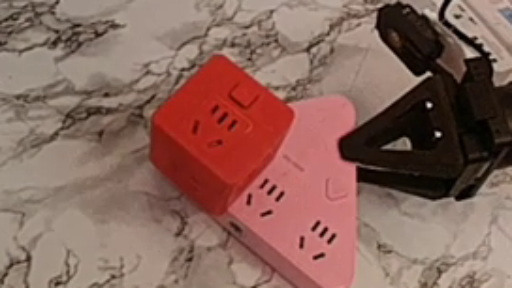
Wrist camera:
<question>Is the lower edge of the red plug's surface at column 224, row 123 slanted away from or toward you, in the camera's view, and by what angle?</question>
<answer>24 degrees toward</answer>
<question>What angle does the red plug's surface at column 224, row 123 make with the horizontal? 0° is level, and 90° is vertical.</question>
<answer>21 degrees</answer>
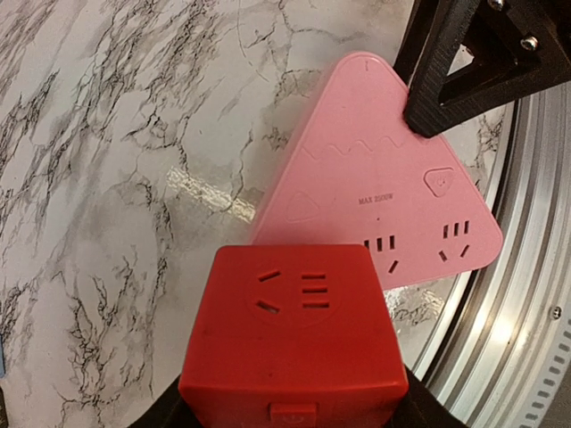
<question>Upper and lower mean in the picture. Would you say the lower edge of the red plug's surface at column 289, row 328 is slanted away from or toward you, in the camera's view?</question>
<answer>toward</answer>
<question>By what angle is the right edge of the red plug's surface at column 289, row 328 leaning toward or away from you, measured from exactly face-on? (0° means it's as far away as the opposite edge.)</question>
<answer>0 degrees</answer>
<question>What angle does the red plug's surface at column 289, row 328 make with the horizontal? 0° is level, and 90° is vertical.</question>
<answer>52 degrees</answer>
